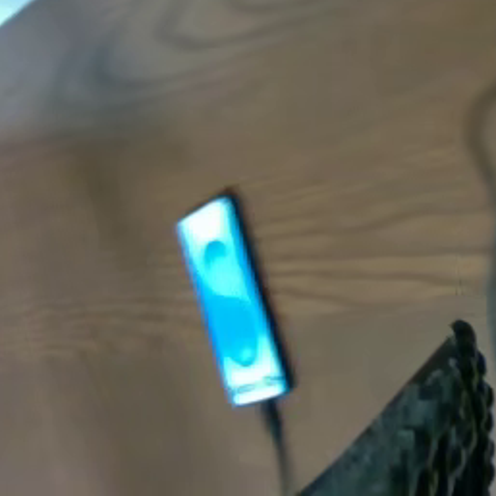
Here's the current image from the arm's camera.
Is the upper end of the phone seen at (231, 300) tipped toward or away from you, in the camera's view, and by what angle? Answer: 3 degrees away
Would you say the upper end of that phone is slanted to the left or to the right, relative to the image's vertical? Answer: left
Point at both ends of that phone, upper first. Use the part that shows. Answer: (200, 198) and (262, 402)
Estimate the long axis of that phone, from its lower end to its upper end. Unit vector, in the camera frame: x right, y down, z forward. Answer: x=-0.29, y=-0.95, z=0.11
